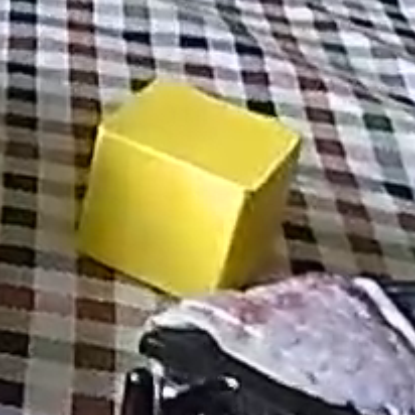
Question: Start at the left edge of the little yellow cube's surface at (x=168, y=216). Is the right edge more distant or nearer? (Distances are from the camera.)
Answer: Nearer

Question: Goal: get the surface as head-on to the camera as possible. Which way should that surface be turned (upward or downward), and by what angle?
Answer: Turn it 20° up

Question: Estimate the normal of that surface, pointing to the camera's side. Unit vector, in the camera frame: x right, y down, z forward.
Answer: (-0.40, 0.30, -0.87)

